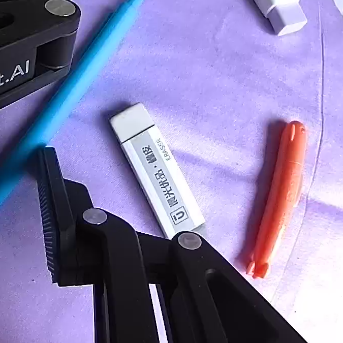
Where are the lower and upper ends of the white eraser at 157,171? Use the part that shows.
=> 186,234 and 125,109
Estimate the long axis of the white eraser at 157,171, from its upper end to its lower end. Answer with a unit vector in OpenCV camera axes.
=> (0.47, 0.88, 0.06)
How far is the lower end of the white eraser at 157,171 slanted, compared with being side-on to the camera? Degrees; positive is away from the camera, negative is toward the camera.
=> 2
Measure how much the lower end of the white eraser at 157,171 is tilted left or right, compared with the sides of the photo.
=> 26 deg right.
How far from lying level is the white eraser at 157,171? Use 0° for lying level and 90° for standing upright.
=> 2 deg.
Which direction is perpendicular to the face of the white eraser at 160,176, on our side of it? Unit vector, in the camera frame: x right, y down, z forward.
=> (0.22, -0.06, -0.97)
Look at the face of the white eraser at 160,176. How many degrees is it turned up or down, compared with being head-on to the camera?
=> 2 deg up.
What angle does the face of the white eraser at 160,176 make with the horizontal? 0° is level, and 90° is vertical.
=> 2 deg.
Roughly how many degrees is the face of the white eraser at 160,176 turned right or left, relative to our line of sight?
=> 11 deg right.
